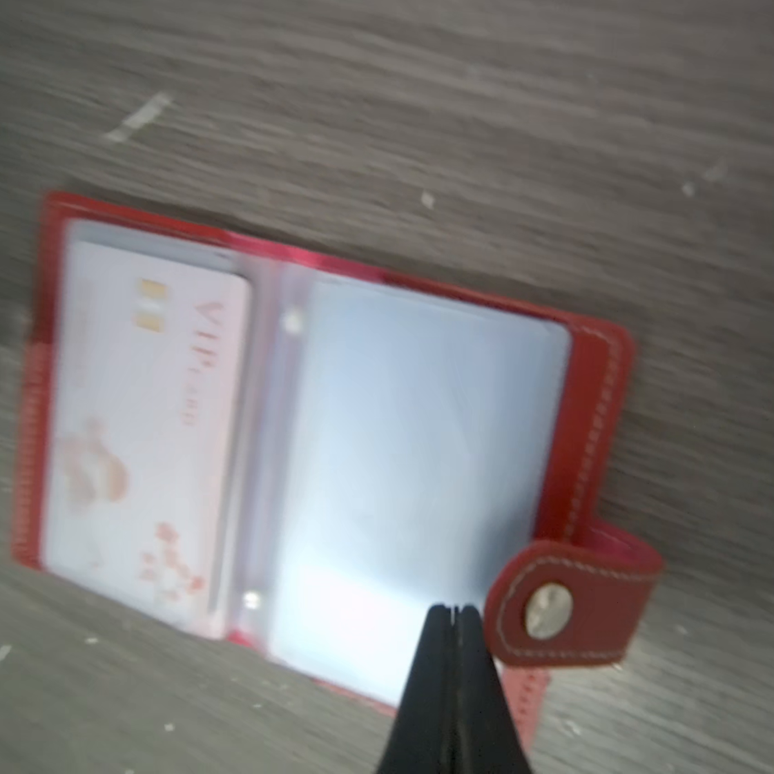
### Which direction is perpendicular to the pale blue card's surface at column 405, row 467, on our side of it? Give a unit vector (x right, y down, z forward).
[-0.36, 0.15, -0.92]

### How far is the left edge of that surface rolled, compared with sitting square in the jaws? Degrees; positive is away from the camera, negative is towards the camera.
13

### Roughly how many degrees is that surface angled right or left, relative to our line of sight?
left by 20°

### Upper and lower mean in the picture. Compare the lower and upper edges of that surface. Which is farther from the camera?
the lower edge

